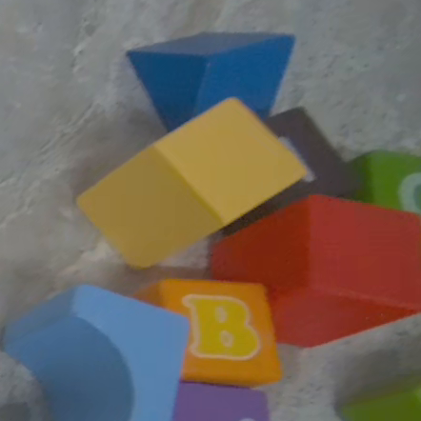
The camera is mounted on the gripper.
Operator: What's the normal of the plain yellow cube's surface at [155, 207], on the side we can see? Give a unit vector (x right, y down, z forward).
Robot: [-0.48, 0.40, -0.78]
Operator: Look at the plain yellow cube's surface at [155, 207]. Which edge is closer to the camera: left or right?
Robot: right
